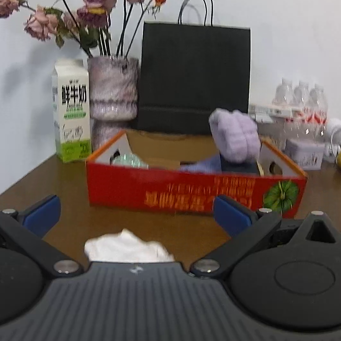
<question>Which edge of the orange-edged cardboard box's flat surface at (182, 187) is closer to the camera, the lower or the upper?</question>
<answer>The upper edge.</answer>
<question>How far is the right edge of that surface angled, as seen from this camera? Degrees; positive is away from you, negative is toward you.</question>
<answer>-1</answer>
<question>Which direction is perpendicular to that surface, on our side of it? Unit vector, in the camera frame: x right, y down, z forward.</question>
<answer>[-0.06, 0.40, -0.91]</answer>
